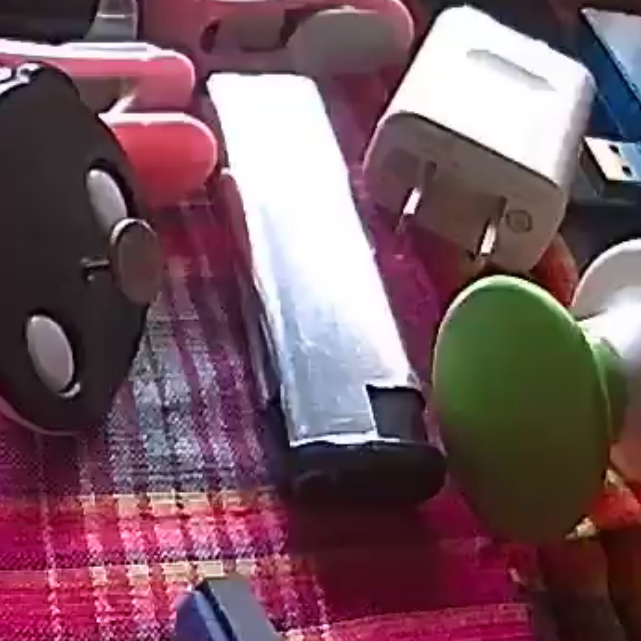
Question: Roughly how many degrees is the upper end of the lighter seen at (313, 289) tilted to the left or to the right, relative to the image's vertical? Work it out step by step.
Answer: Ends: upper (255, 63); lower (360, 517)
Result: to the left by 13 degrees

